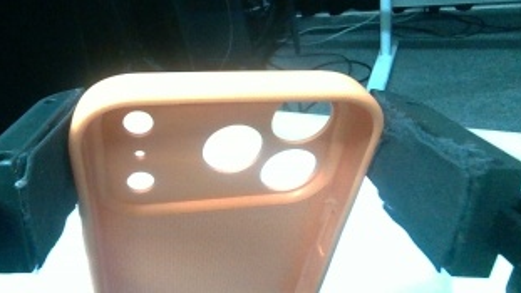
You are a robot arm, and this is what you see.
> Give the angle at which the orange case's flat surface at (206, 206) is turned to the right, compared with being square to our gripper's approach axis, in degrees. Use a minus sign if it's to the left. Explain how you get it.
Normal (right, down, forward): x=0.24, y=0.50, z=-0.83
Fingers: x=-0.19, y=-0.44, z=0.88
Result: 4
